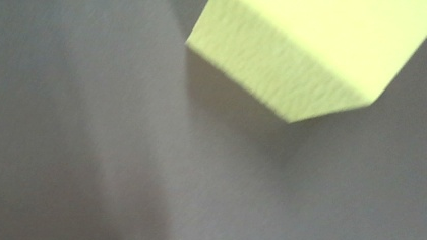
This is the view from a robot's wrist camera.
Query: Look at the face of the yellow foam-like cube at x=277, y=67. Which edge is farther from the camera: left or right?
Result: the left edge
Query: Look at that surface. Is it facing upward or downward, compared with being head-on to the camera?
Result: downward
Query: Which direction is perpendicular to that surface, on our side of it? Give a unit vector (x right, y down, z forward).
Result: [-0.58, 0.79, -0.21]
